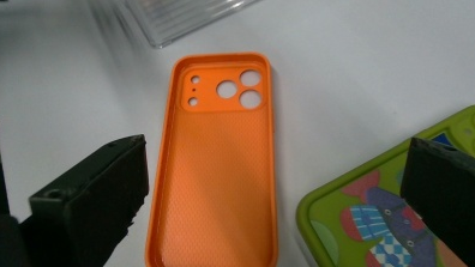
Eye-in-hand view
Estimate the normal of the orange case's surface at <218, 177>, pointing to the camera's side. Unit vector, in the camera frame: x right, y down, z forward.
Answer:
(-0.13, -0.41, -0.90)
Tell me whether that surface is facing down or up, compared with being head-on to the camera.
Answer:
Up.
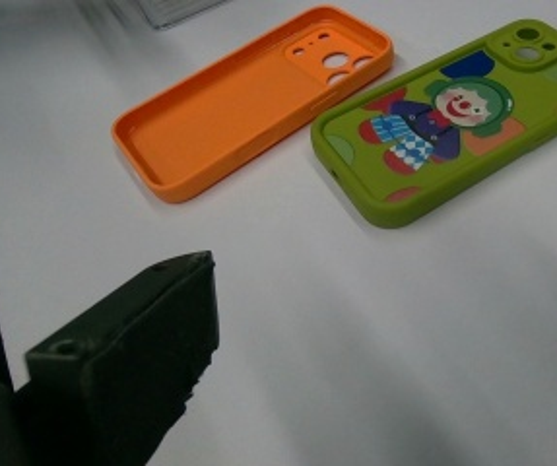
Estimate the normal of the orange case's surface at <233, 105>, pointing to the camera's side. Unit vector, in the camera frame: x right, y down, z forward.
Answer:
(-0.30, -0.54, -0.79)
